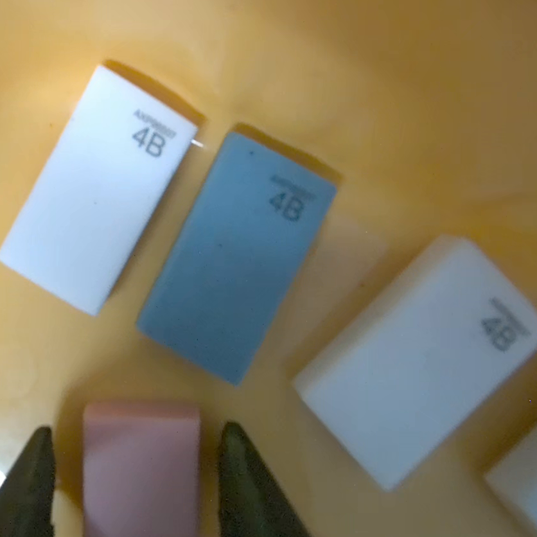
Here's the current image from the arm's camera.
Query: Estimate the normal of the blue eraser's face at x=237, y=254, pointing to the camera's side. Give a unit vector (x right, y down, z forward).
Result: x=0.22, y=0.12, z=-0.97
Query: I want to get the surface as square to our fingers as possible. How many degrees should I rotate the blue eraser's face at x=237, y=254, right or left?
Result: turn it 4° right
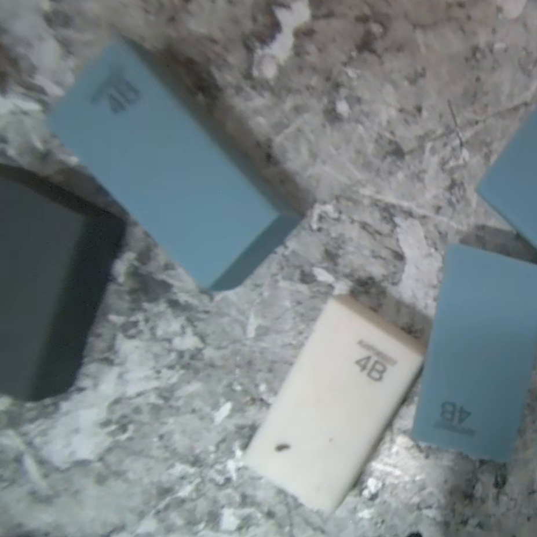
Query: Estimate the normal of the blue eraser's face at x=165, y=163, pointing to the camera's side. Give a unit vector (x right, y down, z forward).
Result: x=-0.58, y=0.05, z=-0.81
